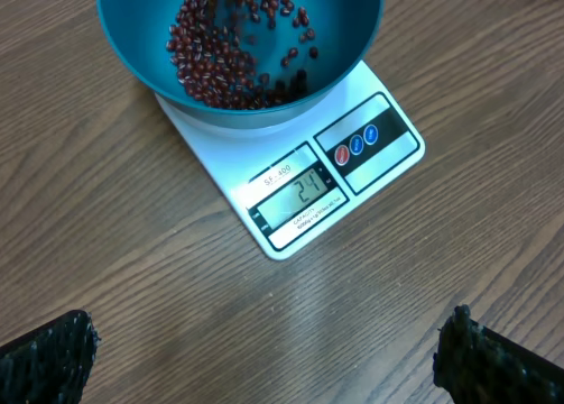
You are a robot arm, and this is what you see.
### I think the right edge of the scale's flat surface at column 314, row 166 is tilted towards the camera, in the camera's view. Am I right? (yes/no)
no

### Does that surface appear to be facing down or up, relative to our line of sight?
up

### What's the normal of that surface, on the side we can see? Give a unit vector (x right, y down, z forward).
[0.11, -0.11, -0.99]

